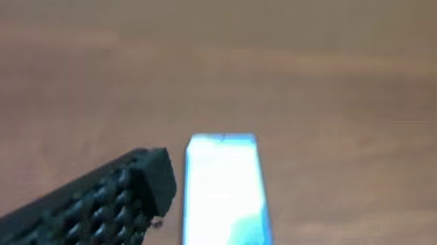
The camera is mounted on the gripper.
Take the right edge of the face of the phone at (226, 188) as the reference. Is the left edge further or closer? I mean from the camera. Closer
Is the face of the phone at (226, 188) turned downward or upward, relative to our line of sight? Upward
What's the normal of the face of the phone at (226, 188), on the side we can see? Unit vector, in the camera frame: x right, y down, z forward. [0.11, -0.76, -0.64]
